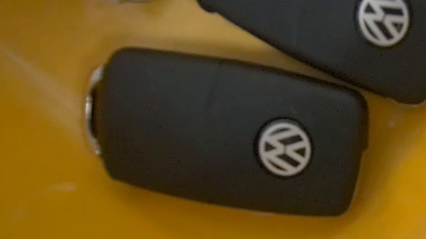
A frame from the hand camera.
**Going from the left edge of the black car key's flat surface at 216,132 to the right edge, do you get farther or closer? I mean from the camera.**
closer

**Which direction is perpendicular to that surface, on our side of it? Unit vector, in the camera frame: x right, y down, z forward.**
x=-0.37, y=-0.02, z=-0.93

